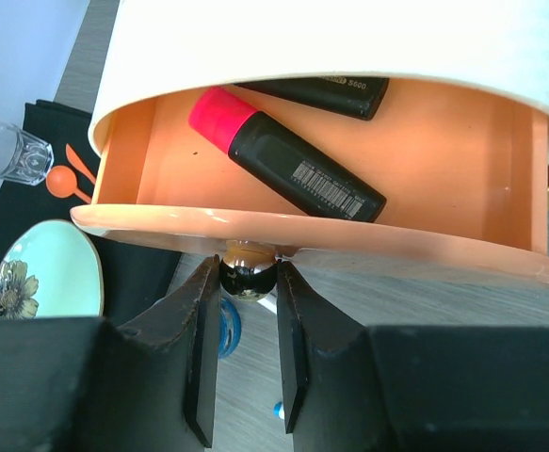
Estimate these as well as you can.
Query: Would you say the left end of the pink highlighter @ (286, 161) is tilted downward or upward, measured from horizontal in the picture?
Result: upward
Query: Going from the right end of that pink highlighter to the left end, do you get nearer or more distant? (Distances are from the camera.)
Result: more distant
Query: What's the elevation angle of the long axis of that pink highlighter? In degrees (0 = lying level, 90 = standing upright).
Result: 4°
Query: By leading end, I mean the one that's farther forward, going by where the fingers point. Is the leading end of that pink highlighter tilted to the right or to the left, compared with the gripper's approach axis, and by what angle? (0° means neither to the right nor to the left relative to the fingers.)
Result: to the left by 49°
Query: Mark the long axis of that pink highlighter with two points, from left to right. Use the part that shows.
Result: (197, 100) and (373, 221)
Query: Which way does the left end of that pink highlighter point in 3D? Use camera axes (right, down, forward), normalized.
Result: [-0.76, -0.58, 0.30]
